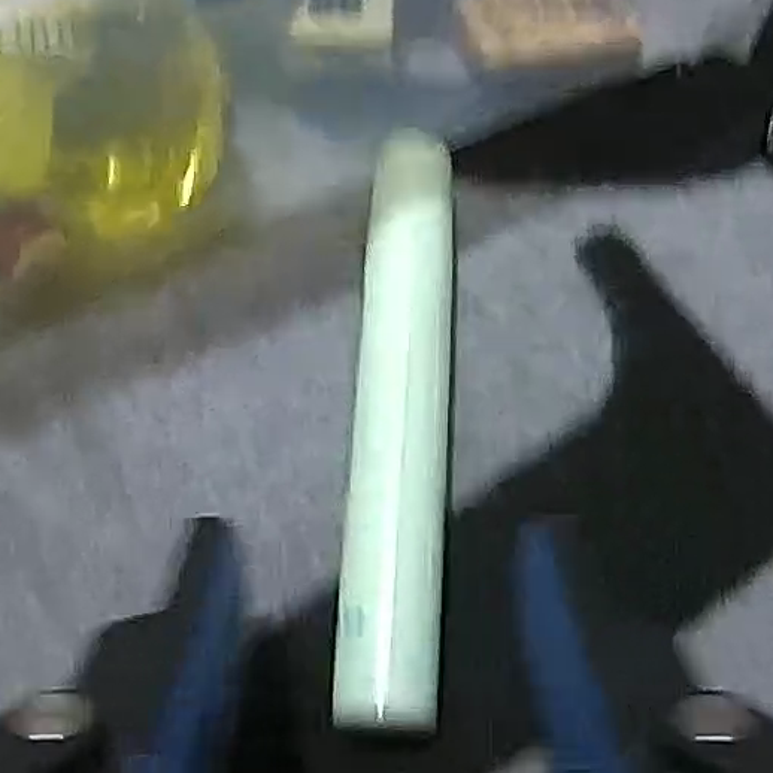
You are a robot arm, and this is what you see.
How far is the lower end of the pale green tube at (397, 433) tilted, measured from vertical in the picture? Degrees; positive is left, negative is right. 3
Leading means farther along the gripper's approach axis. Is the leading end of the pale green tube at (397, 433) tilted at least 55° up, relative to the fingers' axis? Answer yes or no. No
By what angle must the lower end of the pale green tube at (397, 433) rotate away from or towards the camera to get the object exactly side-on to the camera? Turn it away from the camera by 29°
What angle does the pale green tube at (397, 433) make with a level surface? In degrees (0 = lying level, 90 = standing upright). 1°
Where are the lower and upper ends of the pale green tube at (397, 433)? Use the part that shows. (381, 732) and (412, 132)
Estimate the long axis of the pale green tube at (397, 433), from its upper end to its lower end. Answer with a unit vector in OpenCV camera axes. [-0.05, 0.88, -0.48]
